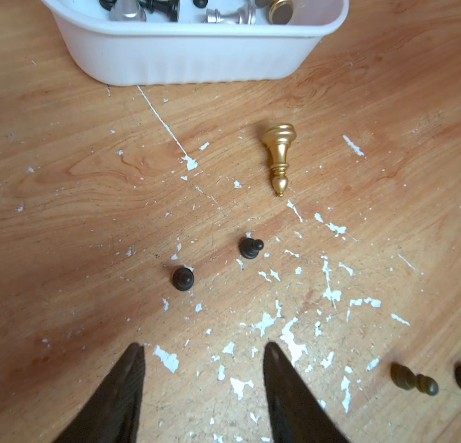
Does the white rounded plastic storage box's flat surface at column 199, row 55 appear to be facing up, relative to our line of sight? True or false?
false
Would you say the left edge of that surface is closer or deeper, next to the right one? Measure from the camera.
closer
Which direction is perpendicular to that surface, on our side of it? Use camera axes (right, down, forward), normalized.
(0.19, 0.98, -0.01)
